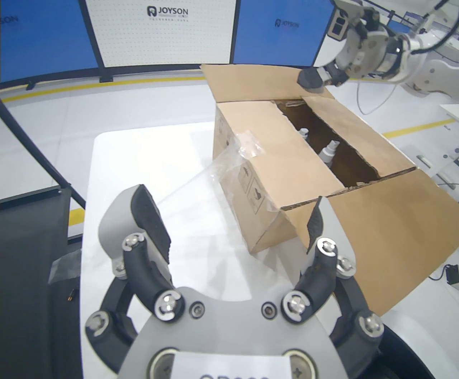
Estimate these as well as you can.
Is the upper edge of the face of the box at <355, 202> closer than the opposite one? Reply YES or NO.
NO
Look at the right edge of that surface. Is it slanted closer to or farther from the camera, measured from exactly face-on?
farther
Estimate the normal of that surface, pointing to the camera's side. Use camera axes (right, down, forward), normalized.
(0.10, -0.61, -0.79)
